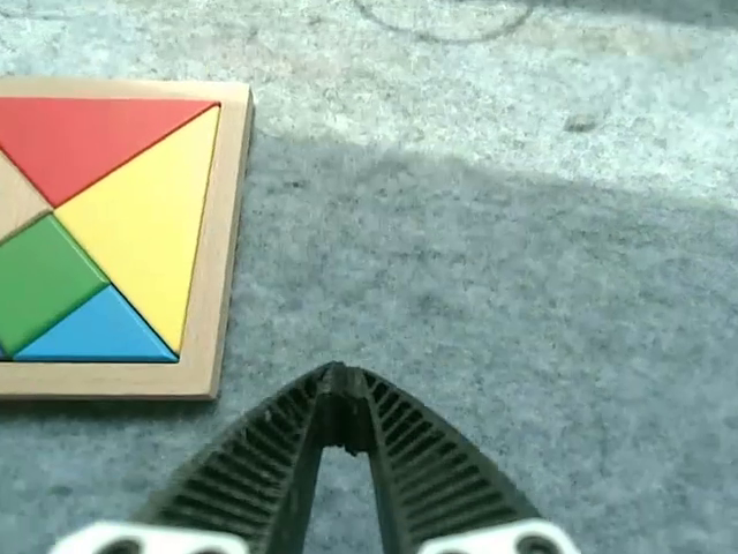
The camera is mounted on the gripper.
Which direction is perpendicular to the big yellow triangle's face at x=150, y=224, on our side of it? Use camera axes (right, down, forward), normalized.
[0.06, -0.43, -0.90]

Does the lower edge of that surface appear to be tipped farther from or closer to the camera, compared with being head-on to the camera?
Closer.

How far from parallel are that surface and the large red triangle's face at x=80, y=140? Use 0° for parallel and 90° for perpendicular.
2 degrees.

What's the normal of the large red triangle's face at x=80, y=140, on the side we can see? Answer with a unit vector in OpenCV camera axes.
[0.03, -0.43, -0.90]

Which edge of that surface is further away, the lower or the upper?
Upper.

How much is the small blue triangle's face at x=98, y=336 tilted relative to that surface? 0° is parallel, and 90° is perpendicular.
3 degrees.

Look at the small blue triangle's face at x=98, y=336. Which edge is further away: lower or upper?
Upper.

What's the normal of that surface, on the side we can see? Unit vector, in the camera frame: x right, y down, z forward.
[0.02, -0.39, -0.92]

